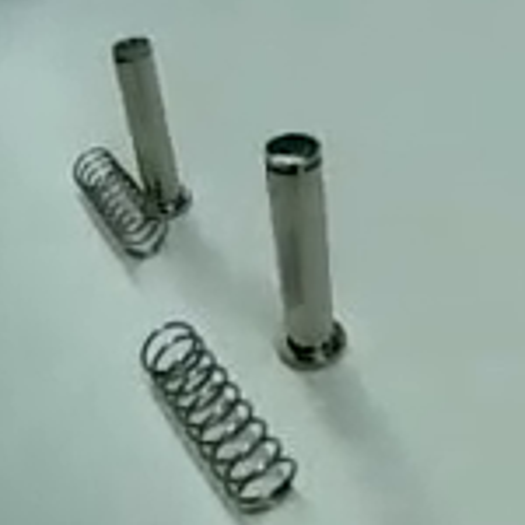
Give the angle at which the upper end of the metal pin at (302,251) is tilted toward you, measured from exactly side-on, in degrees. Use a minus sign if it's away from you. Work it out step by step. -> Ends: upper (291,134); lower (314,369)
Axis, lower to upper (right, down, forward): (-0.12, -0.76, -0.64)
Result: 41
